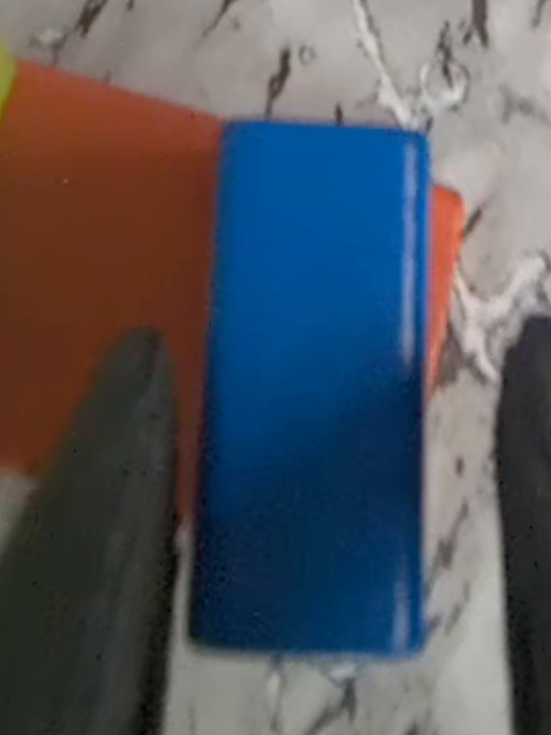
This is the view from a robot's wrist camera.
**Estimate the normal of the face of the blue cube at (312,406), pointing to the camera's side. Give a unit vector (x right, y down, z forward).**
x=0.00, y=0.04, z=-1.00

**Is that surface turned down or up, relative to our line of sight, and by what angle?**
4 degrees down

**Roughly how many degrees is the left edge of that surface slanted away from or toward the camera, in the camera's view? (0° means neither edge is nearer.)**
1 degree toward the camera

